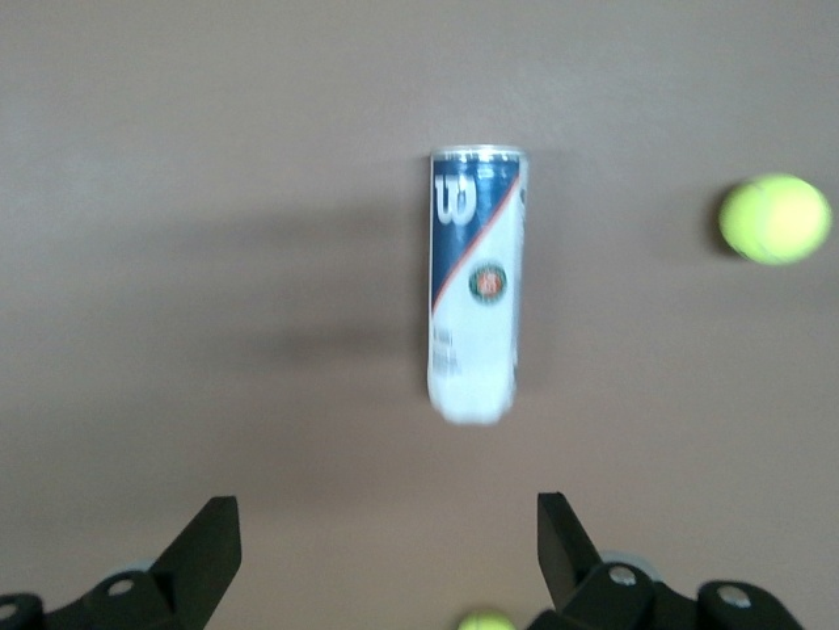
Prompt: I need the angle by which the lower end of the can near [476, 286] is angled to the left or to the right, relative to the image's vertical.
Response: 3 deg left

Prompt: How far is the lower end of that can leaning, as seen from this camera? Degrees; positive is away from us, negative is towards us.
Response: 13

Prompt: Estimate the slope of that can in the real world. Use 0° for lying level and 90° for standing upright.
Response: 0 deg

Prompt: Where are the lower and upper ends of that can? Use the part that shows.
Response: [468, 424] and [484, 144]

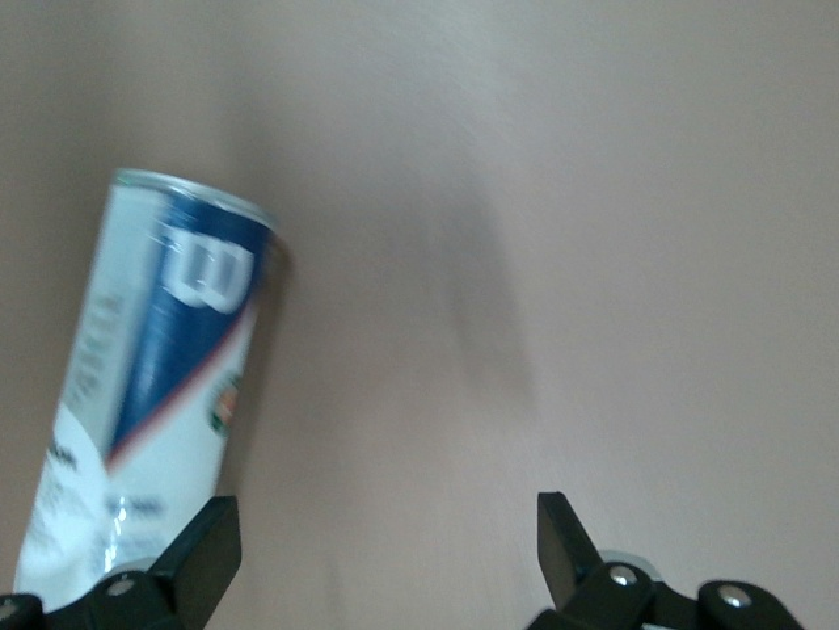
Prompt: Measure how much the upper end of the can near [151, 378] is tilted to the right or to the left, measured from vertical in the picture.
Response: 15 deg right

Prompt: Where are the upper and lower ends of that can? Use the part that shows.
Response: [203, 184] and [90, 608]

